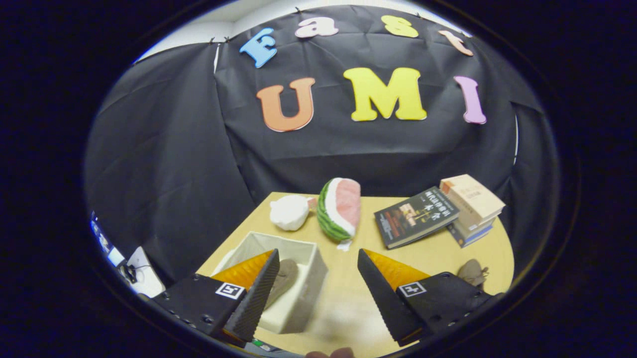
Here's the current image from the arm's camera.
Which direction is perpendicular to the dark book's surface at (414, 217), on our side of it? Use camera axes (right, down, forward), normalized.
(-0.49, -0.77, -0.42)
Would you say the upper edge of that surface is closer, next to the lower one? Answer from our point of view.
No.
